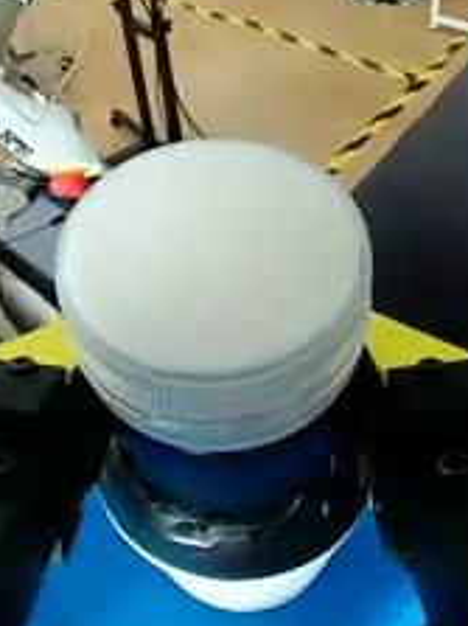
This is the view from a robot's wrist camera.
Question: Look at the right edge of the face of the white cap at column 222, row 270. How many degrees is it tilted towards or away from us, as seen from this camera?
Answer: towards by 4°

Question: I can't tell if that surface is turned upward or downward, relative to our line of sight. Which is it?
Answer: up

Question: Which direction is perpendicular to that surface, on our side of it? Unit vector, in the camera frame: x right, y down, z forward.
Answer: [-0.05, -0.41, -0.91]

